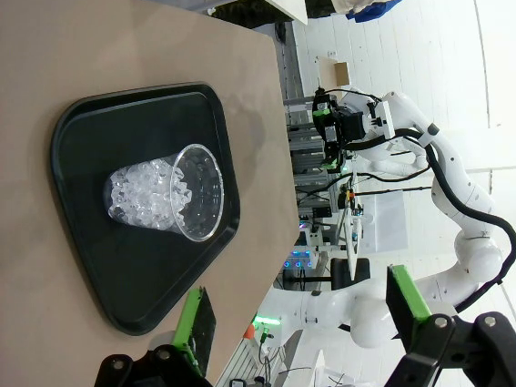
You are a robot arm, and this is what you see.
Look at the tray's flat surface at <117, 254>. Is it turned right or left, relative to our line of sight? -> Right
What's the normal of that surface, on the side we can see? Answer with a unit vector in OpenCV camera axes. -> (0.92, -0.03, -0.39)
